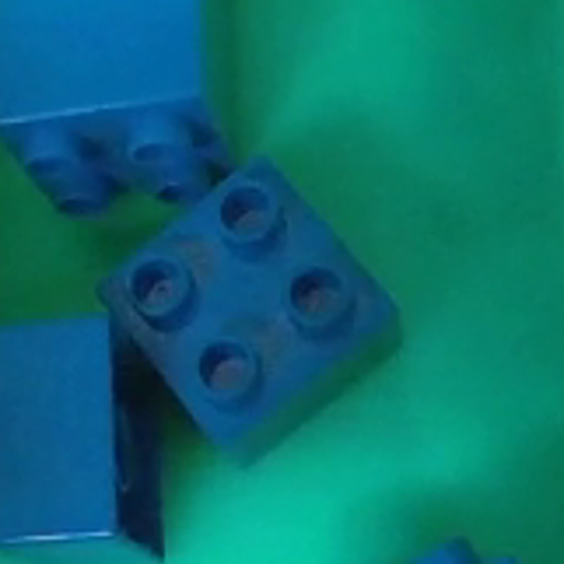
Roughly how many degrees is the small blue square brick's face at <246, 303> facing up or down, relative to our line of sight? up by 15°
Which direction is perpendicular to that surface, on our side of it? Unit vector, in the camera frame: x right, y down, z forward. [-0.10, -0.27, -0.96]
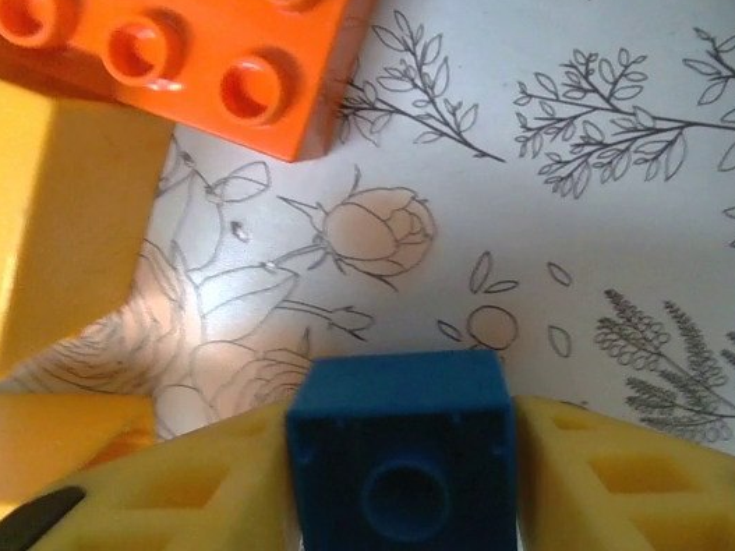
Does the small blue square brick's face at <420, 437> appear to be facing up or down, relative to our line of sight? down
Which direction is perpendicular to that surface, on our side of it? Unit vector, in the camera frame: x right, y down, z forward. [-0.08, 0.22, -0.97]
